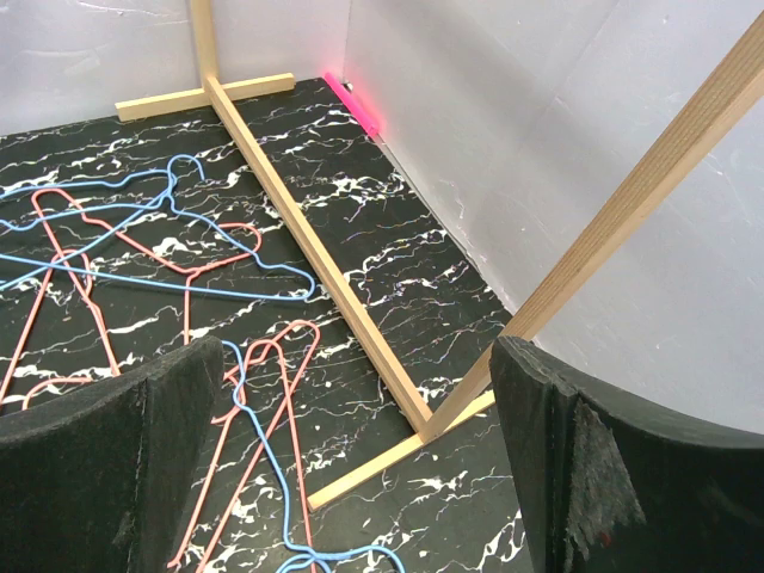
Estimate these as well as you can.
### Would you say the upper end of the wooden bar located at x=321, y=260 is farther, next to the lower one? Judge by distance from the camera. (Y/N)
Y

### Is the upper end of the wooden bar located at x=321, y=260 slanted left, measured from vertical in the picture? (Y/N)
Y

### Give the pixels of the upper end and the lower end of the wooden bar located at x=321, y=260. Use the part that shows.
x=206, y=79 and x=425, y=425

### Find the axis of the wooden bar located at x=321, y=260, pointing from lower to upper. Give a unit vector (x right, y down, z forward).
(-0.52, -0.76, 0.39)

